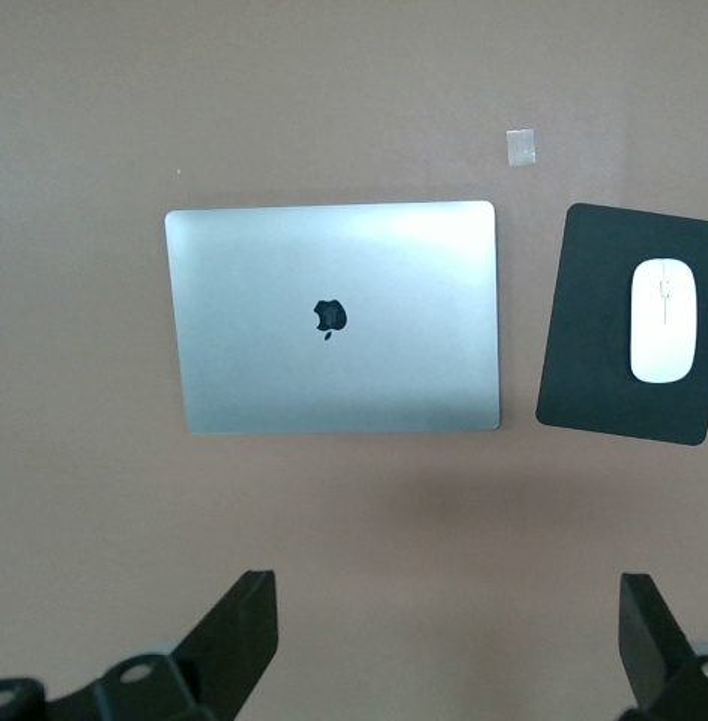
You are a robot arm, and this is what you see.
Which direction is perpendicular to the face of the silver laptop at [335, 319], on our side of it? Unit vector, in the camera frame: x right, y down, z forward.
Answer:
(-0.26, 0.16, -0.95)
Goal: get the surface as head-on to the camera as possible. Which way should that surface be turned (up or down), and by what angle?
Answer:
Turn it 5 deg up.
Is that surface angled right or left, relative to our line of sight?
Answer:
Left.
